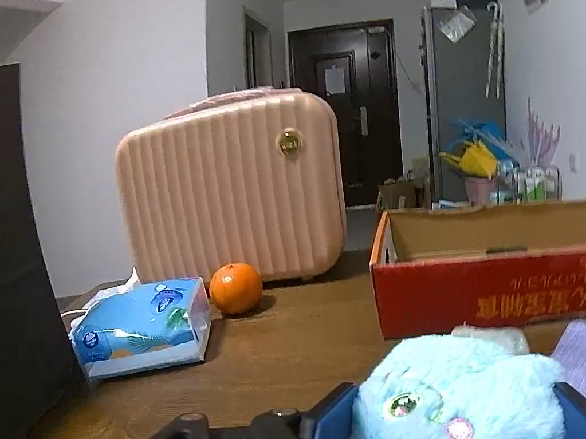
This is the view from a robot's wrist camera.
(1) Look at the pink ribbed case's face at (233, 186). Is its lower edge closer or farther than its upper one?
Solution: farther
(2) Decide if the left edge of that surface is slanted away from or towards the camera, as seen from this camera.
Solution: away
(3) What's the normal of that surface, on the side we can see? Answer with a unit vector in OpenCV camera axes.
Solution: (-0.18, 0.21, -0.96)
